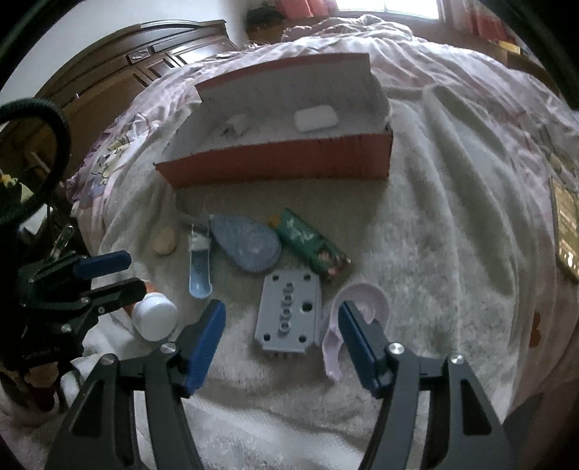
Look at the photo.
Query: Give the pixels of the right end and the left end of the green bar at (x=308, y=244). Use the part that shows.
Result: (x=340, y=274) and (x=276, y=214)
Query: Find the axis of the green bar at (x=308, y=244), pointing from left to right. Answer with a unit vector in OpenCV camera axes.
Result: (0.61, 0.58, -0.54)
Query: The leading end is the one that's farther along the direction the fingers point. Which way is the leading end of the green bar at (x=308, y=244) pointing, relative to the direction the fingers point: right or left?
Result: left
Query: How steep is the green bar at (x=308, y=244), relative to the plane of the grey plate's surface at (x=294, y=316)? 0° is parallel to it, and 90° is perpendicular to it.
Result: 5 degrees
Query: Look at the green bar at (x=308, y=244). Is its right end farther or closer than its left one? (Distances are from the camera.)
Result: closer
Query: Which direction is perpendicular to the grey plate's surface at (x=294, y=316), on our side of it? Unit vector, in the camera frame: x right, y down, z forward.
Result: (-0.19, -0.64, -0.75)
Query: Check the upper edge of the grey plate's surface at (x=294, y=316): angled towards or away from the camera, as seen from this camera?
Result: away from the camera
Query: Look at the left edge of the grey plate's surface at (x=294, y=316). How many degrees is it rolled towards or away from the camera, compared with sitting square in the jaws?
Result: away from the camera by 13 degrees
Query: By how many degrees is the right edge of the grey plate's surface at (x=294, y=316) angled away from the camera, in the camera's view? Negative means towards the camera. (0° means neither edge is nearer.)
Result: -10
